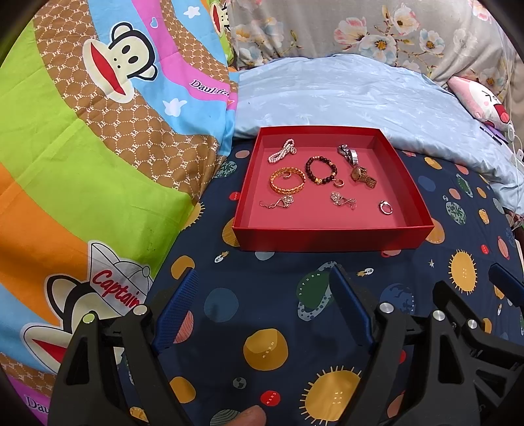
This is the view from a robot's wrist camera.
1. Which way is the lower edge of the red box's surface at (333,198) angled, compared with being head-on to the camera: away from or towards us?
towards
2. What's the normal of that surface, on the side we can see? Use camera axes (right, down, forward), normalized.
x=-0.14, y=-0.63, z=-0.76
